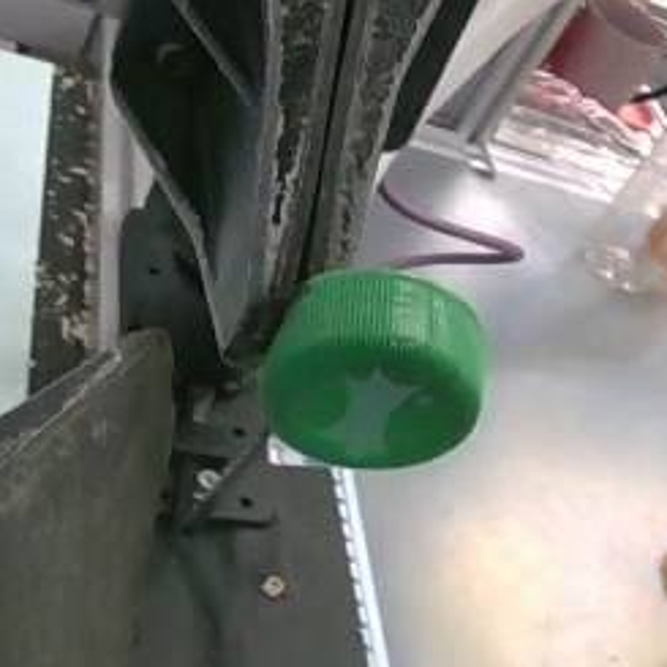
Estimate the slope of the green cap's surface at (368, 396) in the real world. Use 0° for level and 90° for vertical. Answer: 87 degrees
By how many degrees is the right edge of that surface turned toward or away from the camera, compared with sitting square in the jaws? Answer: away from the camera by 2 degrees
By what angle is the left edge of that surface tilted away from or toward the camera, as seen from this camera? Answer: away from the camera by 1 degree
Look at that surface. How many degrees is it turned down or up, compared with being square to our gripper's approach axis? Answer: up by 17 degrees
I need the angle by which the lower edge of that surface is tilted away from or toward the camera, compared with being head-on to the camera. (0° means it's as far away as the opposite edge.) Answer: away from the camera by 43 degrees
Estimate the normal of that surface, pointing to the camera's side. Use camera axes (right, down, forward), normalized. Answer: [-0.04, 0.64, -0.77]
